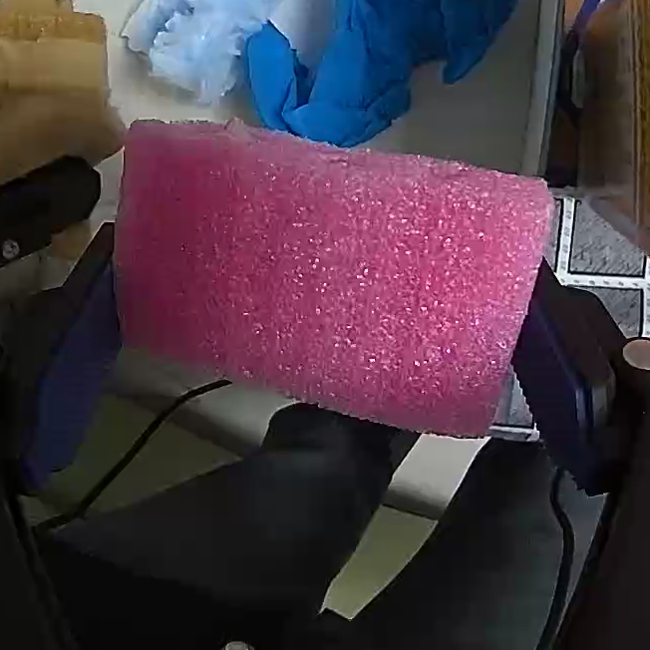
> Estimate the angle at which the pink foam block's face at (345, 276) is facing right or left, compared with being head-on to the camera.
10 degrees left.
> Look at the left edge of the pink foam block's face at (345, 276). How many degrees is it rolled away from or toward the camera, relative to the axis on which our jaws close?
13 degrees away from the camera.
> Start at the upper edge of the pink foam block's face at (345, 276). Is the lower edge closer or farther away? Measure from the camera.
Farther away.
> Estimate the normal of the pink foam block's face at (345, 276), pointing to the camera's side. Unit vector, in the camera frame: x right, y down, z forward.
x=-0.20, y=0.31, z=-0.93
